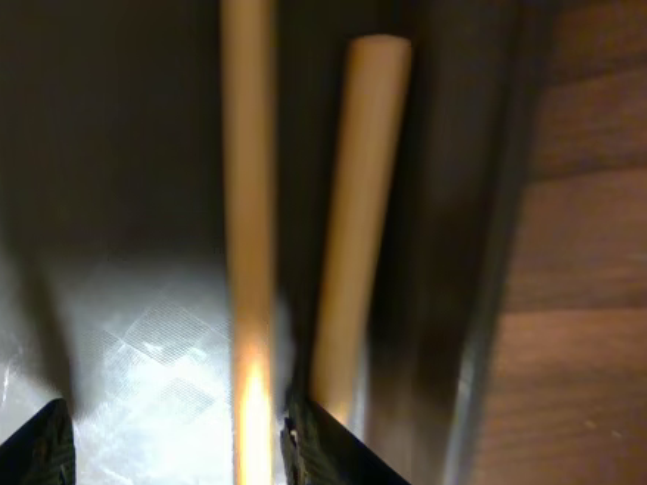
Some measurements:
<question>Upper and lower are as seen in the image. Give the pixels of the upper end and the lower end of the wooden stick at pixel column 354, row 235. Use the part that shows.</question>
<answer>column 379, row 35 and column 328, row 420</answer>
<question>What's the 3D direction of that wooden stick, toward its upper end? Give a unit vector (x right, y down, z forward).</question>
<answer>x=0.09, y=-0.94, z=-0.33</answer>
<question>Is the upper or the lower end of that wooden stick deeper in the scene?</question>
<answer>Lower</answer>
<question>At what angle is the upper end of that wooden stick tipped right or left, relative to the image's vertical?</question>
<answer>8 deg right</answer>
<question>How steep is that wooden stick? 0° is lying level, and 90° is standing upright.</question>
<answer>2 deg</answer>
